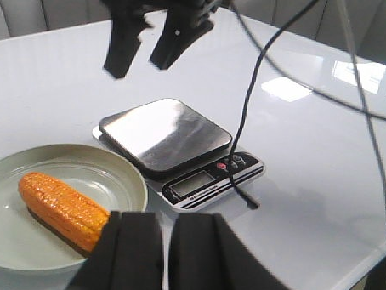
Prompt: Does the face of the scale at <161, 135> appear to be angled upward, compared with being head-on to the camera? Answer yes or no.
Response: Yes

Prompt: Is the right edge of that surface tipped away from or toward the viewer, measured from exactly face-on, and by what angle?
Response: 5° away

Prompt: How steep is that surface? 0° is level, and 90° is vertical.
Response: 1°

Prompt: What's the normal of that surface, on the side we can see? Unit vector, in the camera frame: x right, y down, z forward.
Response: (0.09, -0.82, -0.56)

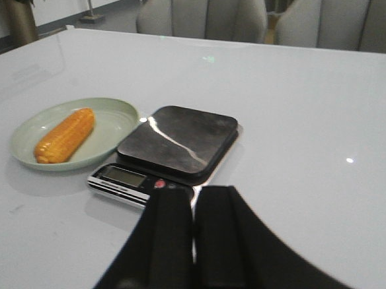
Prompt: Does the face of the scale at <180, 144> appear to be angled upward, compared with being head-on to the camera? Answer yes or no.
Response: Yes

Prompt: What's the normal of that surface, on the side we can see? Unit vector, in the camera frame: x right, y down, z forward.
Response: (-0.06, -0.81, -0.58)

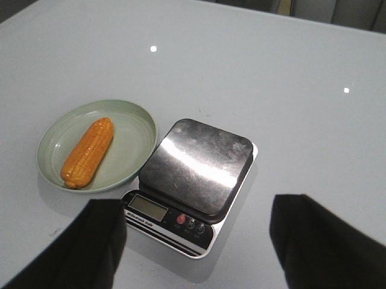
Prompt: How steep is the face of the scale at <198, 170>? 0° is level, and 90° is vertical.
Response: 0°

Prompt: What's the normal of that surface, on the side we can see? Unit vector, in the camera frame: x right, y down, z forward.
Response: (-0.06, -0.63, -0.78)

